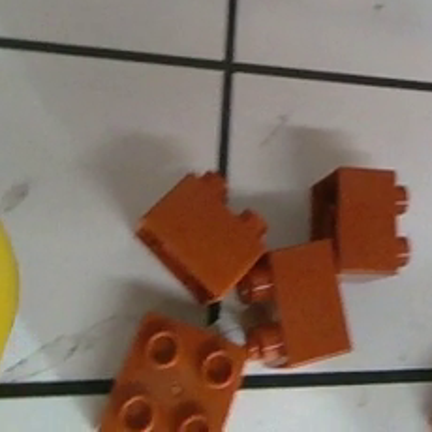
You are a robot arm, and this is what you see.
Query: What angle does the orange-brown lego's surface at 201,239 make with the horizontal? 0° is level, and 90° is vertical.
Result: 2 degrees.
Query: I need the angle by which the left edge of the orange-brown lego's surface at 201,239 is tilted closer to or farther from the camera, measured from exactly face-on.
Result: Closer by 7 degrees.
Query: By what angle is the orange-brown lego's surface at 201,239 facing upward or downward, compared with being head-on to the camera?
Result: Up by 7 degrees.
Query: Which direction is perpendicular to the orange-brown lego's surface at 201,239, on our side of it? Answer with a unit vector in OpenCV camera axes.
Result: (0.13, -0.14, -0.98)
